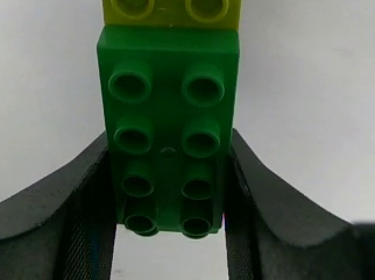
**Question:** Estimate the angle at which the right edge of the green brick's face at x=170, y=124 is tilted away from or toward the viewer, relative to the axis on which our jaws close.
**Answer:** away by 1 degree

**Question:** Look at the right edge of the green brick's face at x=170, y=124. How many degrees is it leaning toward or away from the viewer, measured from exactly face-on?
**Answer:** toward by 3 degrees

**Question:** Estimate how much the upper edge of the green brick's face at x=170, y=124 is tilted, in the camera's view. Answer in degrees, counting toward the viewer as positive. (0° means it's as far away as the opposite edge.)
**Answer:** 38

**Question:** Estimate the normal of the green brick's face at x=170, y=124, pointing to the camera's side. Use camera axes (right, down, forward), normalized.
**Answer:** [0.00, 0.64, -0.76]

